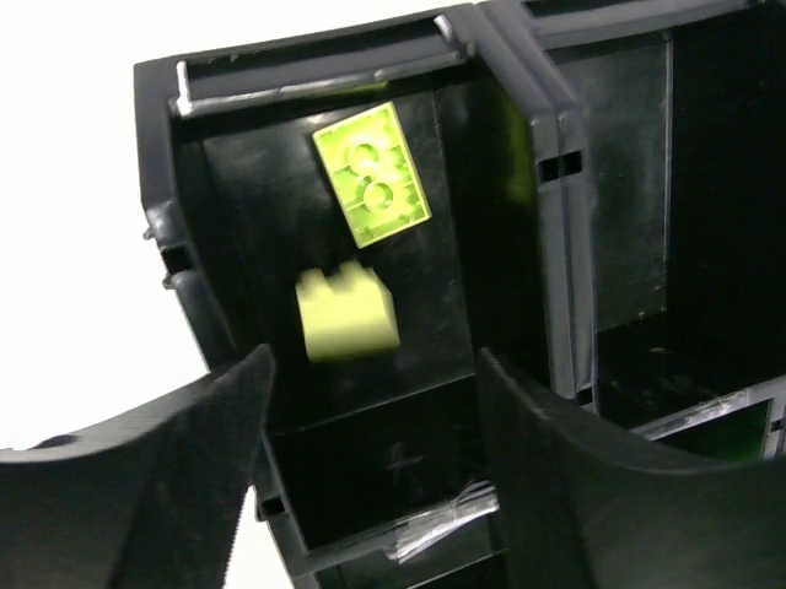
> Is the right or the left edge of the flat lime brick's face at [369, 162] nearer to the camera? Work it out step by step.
Normal (right, down, forward): [0.19, 0.38, -0.90]
Result: left
